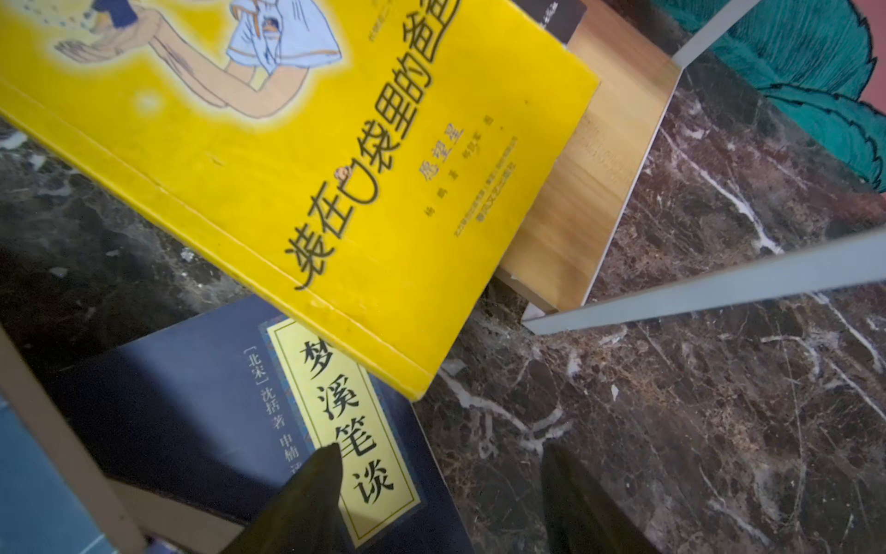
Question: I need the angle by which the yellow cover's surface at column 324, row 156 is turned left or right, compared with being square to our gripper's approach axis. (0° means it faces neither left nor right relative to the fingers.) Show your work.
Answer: Normal (right, down, forward): [0.18, -0.17, -0.97]
Fingers: [-0.02, -0.42, 0.91]
Result: Right by 11 deg.

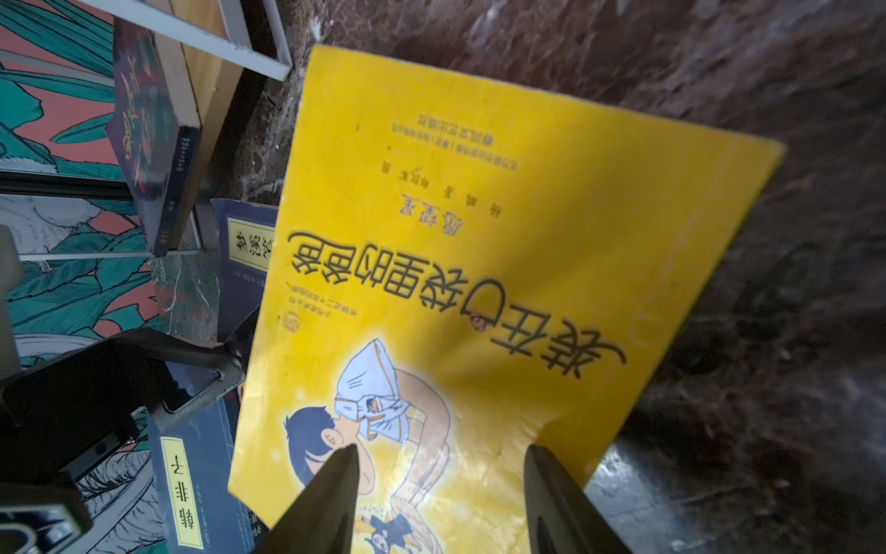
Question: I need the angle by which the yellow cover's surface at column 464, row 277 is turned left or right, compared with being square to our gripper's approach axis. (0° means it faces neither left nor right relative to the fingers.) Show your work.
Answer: Normal (right, down, forward): [-0.43, 0.11, -0.90]
Fingers: [-0.02, -0.42, 0.91]
Result: Left by 28 deg.

